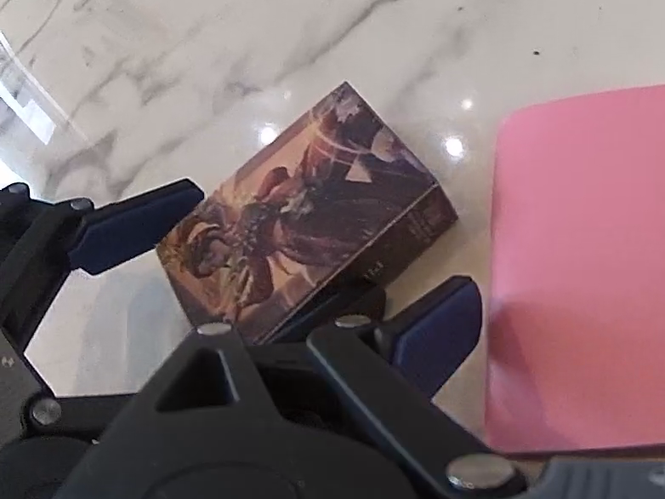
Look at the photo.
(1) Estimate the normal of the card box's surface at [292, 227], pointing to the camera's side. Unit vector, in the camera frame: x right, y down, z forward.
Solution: x=-0.42, y=-0.41, z=-0.81
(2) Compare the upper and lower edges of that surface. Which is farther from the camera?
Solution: The upper edge
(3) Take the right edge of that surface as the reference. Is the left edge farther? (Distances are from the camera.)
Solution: Yes
